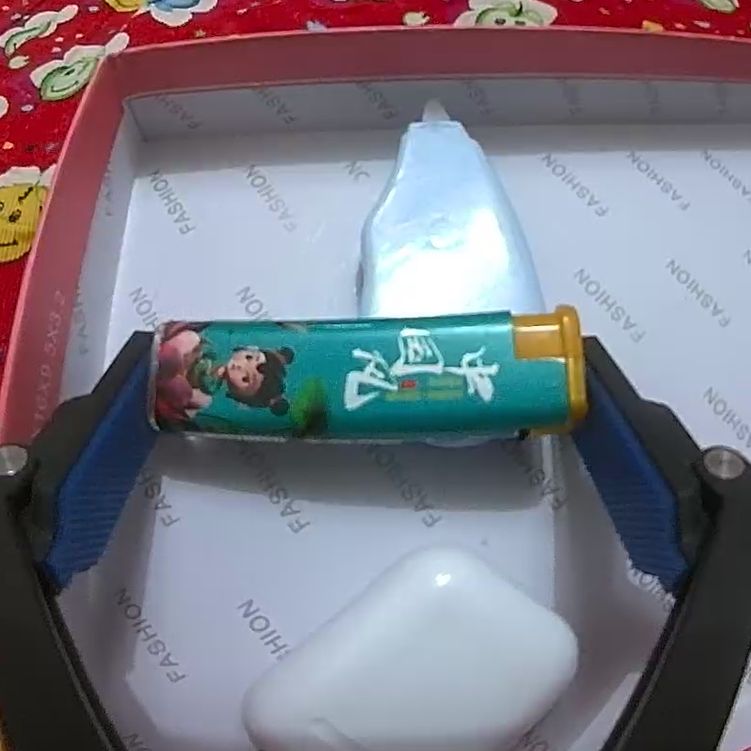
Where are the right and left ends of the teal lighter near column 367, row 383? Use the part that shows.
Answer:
column 584, row 370 and column 149, row 378
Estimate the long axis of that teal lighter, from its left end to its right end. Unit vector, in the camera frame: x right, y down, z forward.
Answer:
x=1.00, y=-0.02, z=-0.06
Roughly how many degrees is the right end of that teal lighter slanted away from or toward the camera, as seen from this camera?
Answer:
Toward the camera by 5 deg.
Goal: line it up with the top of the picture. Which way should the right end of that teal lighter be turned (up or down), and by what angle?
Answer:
Turn it down by 1 deg.
